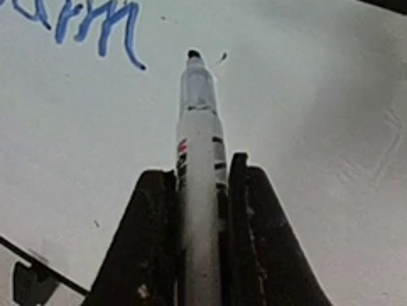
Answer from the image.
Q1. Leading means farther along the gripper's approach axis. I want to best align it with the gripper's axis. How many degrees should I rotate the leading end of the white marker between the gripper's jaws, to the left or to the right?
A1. turn it right by 1°

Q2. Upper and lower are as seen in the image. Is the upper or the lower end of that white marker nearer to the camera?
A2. lower

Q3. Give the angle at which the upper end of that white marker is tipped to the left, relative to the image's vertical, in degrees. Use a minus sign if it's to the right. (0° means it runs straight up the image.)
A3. 2

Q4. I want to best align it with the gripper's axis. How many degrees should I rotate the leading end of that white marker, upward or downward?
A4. turn it up by 20°

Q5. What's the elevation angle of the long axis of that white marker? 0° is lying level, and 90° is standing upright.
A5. 38°

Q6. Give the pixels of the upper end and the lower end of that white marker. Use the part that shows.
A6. column 197, row 51 and column 205, row 305

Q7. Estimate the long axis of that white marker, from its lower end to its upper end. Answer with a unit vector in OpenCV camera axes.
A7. (-0.02, -0.51, 0.86)

